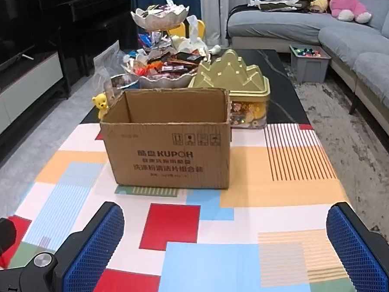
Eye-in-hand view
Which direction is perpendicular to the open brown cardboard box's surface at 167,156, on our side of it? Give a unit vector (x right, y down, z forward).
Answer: x=-0.12, y=0.59, z=-0.80
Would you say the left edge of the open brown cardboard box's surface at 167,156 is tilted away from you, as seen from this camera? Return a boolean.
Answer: true
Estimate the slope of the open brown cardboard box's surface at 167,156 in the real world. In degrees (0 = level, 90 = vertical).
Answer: 89°
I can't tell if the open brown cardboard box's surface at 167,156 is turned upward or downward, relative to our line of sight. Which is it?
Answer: down
